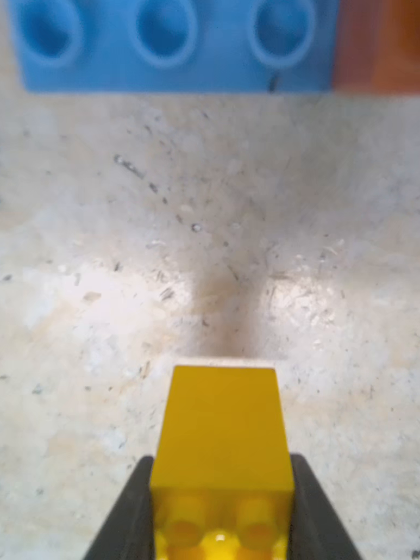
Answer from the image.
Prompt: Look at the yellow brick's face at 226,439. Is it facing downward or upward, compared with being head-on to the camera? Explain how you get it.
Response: Normal (right, down, forward): x=0.01, y=-0.88, z=-0.48
Result: up

